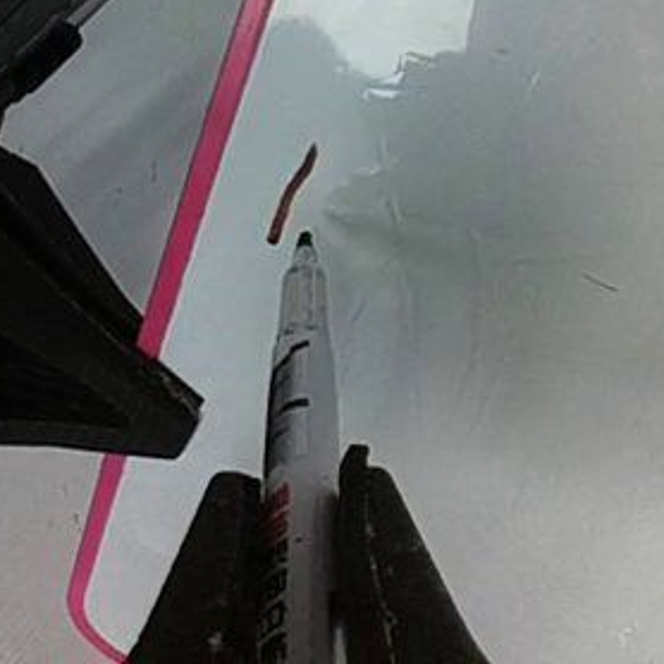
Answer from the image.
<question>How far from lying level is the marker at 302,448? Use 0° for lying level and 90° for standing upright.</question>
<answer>38°</answer>
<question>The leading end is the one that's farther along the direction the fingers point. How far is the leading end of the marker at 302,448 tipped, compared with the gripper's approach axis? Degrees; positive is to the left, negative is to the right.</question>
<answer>-1</answer>
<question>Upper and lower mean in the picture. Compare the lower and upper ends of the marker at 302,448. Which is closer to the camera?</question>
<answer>The lower end</answer>
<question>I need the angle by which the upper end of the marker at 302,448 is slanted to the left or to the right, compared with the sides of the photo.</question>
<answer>0°</answer>
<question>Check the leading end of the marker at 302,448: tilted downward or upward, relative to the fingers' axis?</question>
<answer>Downward</answer>
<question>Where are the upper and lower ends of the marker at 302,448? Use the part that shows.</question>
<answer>303,232 and 301,663</answer>
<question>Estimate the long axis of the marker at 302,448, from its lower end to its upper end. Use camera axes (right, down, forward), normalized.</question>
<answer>(-0.03, -0.50, 0.86)</answer>
